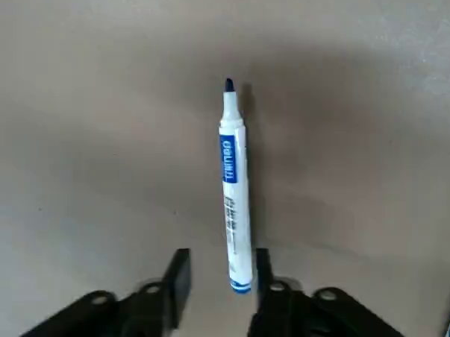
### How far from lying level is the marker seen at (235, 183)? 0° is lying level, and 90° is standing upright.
1 degree

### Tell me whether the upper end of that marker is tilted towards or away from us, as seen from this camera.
towards

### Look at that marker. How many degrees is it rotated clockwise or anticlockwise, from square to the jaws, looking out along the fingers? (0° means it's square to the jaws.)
3 degrees anticlockwise

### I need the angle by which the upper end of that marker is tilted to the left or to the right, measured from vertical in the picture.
4 degrees left

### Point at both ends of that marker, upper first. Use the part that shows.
(228, 78) and (242, 293)

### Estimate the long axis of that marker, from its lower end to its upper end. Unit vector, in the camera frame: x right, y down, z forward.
[-0.07, -0.96, -0.28]

